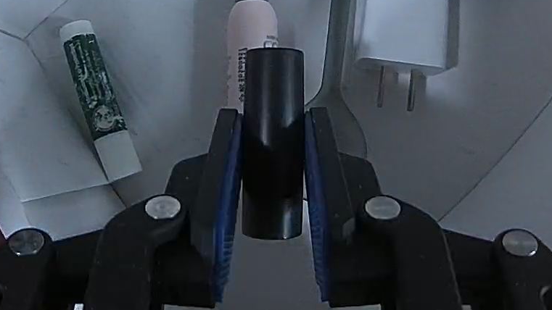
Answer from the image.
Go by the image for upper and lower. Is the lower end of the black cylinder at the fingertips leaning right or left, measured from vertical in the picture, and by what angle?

1° left.

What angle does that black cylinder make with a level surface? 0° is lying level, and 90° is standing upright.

3°.

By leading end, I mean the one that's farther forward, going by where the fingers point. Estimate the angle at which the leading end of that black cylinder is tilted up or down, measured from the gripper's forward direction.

61° up.

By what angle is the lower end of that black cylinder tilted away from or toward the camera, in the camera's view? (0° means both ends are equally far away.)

4° away from the camera.

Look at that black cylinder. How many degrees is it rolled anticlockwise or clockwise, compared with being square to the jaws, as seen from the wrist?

1° clockwise.

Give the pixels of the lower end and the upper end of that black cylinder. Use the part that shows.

(271, 239) and (275, 47)

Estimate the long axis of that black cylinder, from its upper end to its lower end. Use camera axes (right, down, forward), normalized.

(-0.02, 1.00, 0.09)

